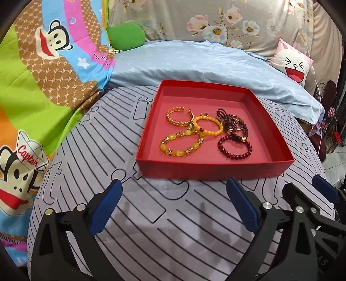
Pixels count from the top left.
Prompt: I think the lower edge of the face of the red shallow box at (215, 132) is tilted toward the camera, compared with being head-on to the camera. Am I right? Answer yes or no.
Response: yes

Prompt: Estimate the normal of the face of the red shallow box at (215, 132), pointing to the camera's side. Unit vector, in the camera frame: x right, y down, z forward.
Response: [0.00, -0.66, -0.75]

